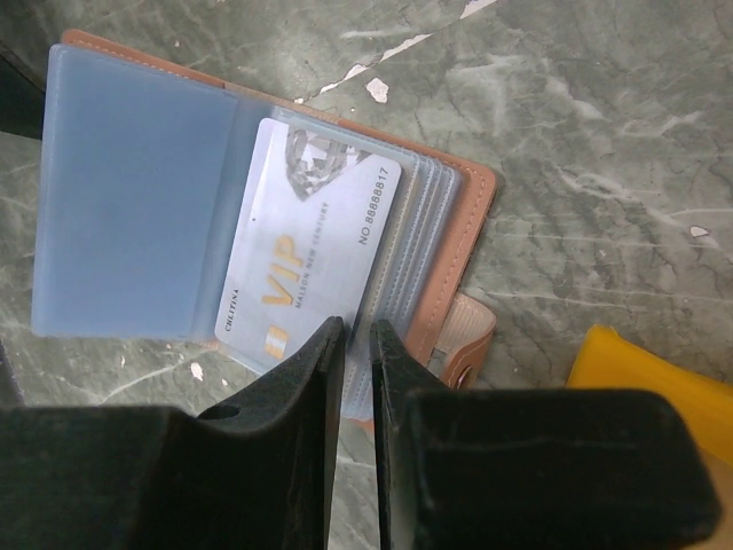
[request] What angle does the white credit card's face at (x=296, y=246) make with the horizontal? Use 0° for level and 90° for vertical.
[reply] 1°
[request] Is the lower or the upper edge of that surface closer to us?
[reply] the upper edge
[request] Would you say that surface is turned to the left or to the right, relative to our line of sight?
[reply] to the left
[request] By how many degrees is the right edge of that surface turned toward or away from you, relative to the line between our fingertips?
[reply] toward me by 21°
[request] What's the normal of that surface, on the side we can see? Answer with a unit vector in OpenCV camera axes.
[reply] x=-0.38, y=0.18, z=-0.91
